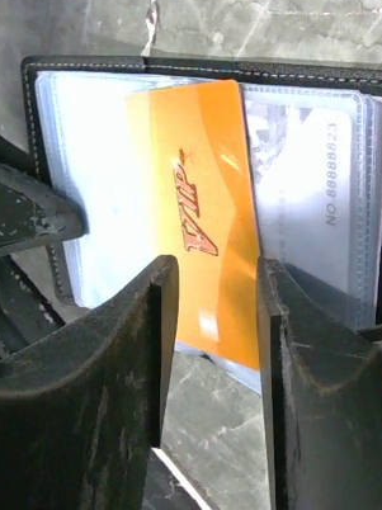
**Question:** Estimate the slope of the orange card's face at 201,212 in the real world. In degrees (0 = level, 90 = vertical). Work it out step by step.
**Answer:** Normal (right, down, forward): x=-0.72, y=0.28, z=-0.63
Up: x=-0.77, y=0.28, z=-0.57
Result: 5°

